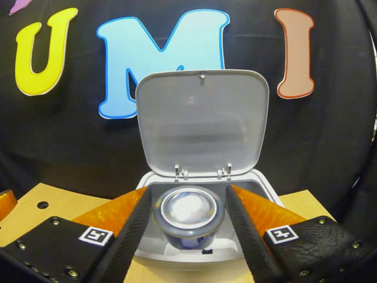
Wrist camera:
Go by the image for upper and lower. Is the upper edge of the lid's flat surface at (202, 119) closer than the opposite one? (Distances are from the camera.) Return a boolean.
True
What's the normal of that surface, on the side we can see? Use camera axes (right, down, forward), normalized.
(-0.07, 0.53, -0.85)
